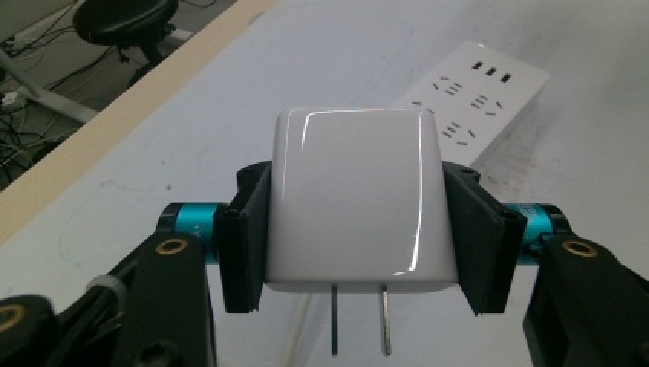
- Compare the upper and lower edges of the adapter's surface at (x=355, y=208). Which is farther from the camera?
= upper
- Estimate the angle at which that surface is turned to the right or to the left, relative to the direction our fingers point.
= 5 degrees left
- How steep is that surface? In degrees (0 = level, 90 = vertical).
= 15 degrees
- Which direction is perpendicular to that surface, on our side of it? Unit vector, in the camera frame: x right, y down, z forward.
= [-0.06, -0.33, -0.94]
